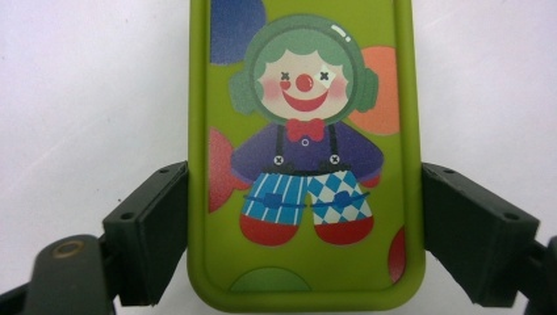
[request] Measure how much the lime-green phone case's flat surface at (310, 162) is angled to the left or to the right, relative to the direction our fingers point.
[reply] 0 deg
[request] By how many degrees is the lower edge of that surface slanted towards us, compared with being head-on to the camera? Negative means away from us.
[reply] 3
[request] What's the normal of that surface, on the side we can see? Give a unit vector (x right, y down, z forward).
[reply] x=0.01, y=-0.07, z=-1.00
